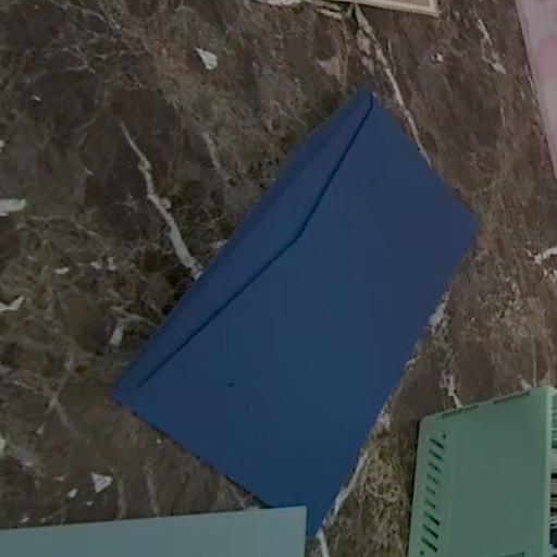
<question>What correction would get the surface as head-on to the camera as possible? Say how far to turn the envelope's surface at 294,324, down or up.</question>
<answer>Turn it down by 14°</answer>
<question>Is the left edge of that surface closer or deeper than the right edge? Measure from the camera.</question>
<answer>Closer</answer>
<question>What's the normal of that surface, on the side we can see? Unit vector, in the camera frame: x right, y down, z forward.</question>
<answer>[0.63, -0.21, -0.75]</answer>
